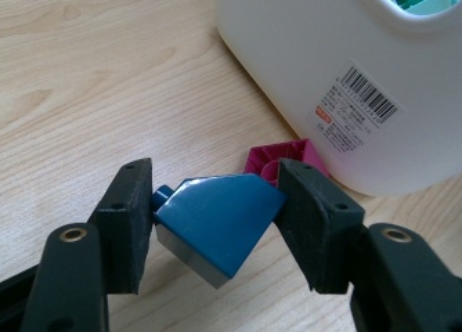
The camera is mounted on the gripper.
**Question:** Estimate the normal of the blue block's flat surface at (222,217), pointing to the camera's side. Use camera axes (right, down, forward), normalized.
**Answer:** (0.19, -0.53, -0.83)

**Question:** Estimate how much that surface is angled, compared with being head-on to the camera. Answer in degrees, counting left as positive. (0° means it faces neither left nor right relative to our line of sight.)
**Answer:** -10

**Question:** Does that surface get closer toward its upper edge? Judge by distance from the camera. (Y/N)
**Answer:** N

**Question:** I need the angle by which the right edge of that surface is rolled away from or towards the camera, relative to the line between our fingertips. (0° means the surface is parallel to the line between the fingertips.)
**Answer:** away from the camera by 3°

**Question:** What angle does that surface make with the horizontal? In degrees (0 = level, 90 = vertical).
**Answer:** 6°

